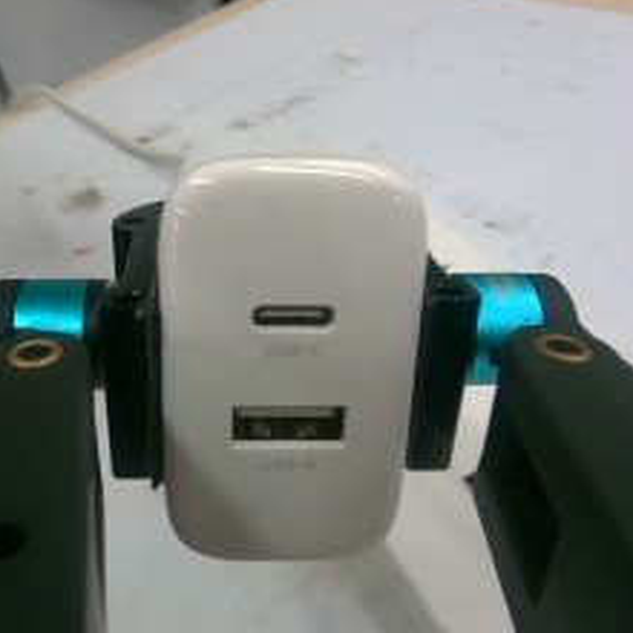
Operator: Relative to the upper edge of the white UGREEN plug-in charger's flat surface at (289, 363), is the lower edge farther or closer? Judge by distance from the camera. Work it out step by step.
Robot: Normal (right, down, forward): x=0.12, y=0.30, z=-0.95
Result: farther
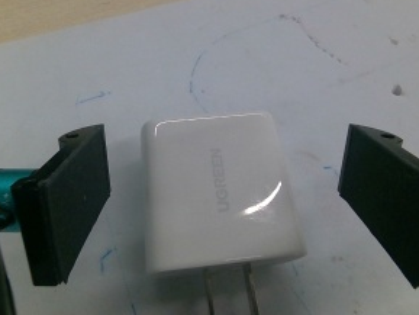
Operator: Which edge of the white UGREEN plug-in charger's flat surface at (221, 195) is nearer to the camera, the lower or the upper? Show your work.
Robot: Normal (right, down, forward): x=0.09, y=-0.41, z=-0.91
Result: lower
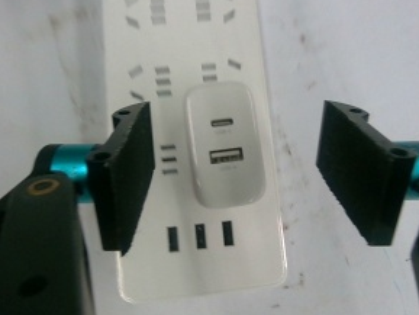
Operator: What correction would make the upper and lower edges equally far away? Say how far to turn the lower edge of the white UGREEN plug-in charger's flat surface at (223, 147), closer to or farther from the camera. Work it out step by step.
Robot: Normal (right, down, forward): x=0.03, y=-0.08, z=-1.00
Result: turn it farther from the camera by 7°
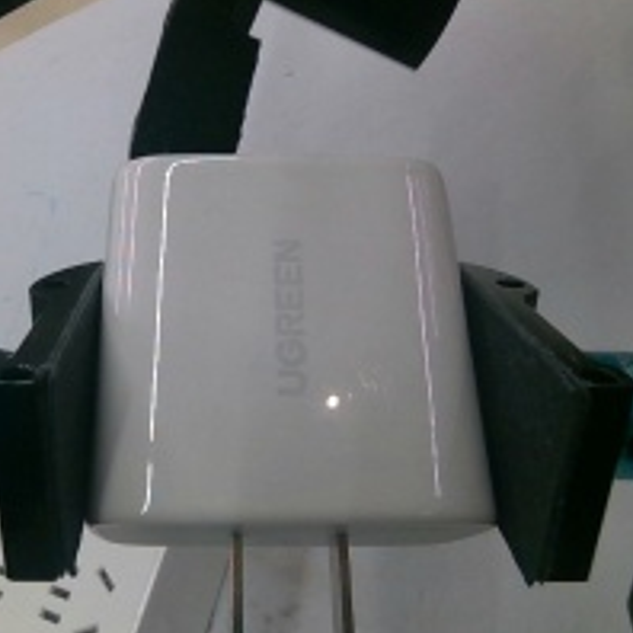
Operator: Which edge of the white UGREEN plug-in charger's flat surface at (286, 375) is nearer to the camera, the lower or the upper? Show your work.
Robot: Normal (right, down, forward): x=0.14, y=-0.29, z=-0.95
Result: lower
